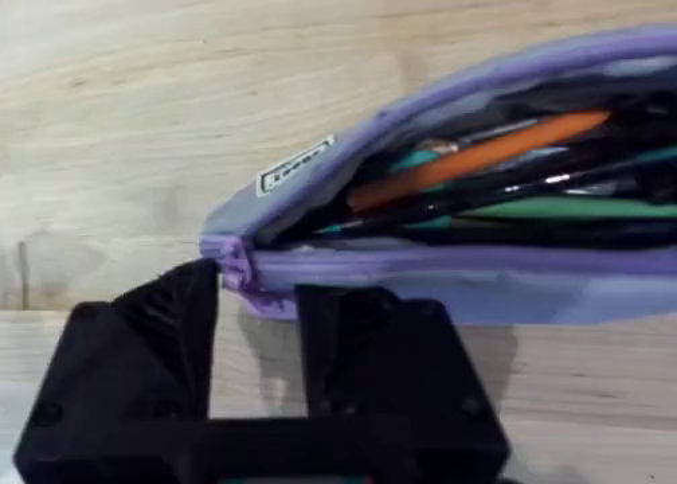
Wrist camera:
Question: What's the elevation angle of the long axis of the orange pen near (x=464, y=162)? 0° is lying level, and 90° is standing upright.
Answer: 4 deg

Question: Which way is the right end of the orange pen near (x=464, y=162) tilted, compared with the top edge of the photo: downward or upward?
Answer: Up

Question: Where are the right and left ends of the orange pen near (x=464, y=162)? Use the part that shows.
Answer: (x=607, y=110) and (x=348, y=205)

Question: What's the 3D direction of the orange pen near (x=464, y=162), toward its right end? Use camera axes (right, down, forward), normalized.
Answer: x=0.94, y=-0.33, z=-0.08

